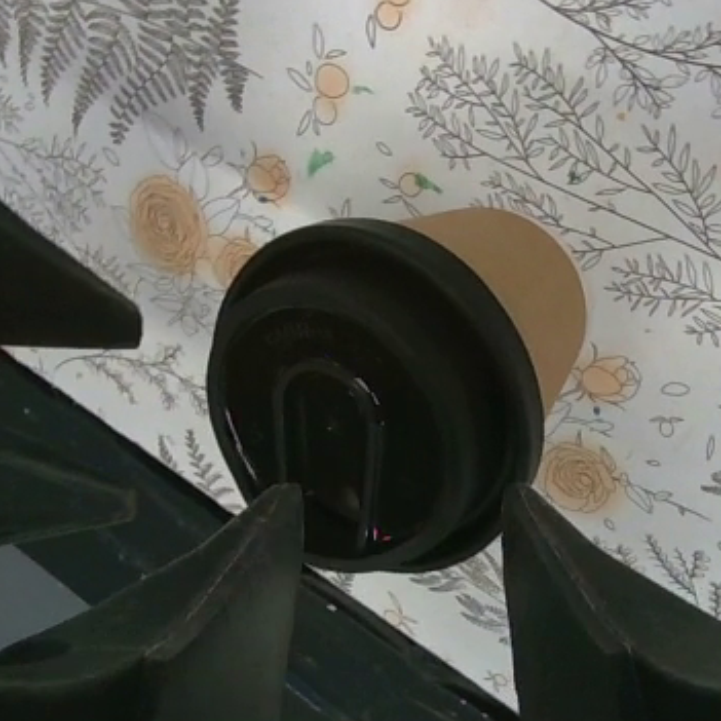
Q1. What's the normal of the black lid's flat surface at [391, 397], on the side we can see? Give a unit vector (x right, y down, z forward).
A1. x=-0.54, y=0.33, z=-0.78

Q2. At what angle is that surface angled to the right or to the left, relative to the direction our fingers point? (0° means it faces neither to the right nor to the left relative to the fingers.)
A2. To the left by 32 deg.

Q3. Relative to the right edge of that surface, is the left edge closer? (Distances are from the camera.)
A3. No.

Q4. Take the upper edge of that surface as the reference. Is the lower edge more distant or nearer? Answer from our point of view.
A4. More distant.

